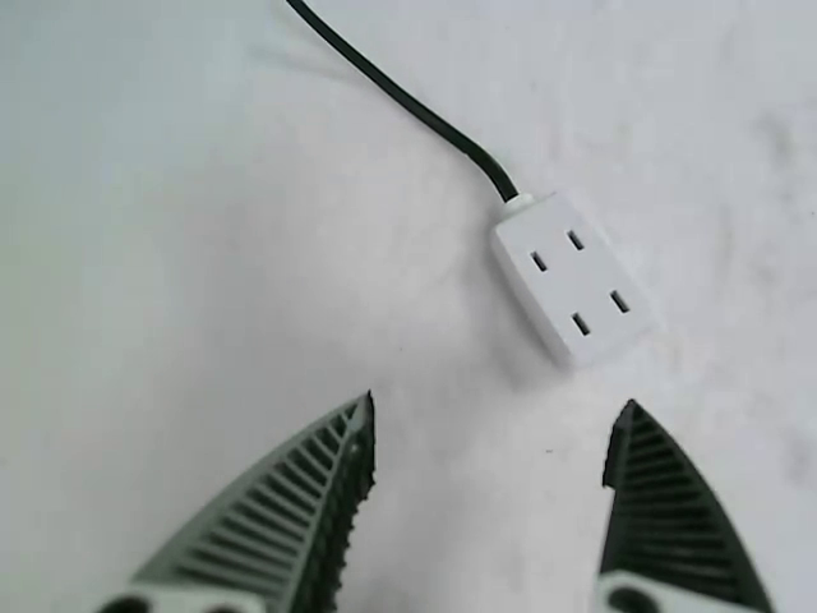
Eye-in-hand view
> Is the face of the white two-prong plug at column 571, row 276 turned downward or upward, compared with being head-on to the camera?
Up.
